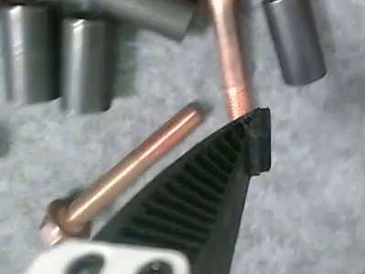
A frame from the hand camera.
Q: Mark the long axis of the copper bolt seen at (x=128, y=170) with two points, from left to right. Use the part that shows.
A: (x=43, y=240) and (x=199, y=111)
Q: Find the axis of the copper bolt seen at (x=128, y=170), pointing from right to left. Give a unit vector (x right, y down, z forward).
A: [-0.73, 0.61, 0.30]
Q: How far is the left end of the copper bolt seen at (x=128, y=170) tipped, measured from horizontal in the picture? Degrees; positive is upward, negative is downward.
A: -40
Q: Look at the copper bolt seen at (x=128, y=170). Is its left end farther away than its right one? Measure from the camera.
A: Yes.
